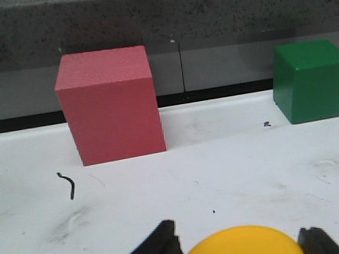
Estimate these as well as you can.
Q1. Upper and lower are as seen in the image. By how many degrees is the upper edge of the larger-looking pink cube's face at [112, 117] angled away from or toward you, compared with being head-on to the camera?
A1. Toward me by 29 degrees

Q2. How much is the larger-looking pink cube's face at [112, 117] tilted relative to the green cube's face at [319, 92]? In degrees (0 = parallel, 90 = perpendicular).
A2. 3 degrees

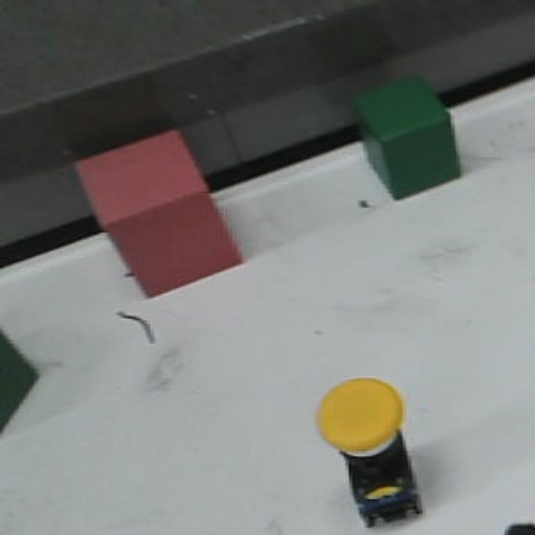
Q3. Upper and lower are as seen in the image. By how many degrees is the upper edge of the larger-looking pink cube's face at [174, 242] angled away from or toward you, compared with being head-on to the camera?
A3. Toward me by 38 degrees

